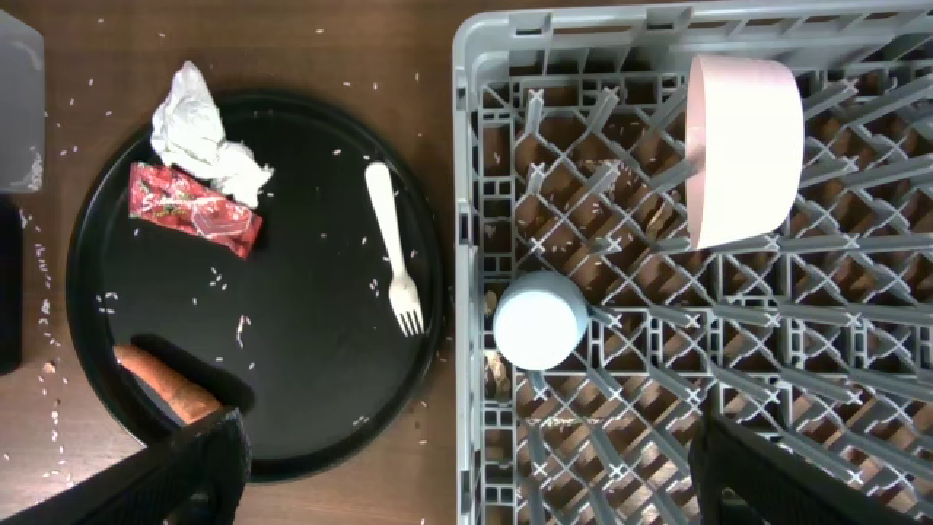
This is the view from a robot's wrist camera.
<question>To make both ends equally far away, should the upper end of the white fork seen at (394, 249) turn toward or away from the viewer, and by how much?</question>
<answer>turn it toward the viewer by 9°</answer>
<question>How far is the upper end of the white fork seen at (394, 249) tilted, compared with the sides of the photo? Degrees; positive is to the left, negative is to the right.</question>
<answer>13</answer>
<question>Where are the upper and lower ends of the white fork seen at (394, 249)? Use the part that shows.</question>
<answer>(375, 162) and (413, 334)</answer>
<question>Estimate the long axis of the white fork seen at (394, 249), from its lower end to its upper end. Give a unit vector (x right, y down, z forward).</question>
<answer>[-0.23, -0.97, 0.09]</answer>
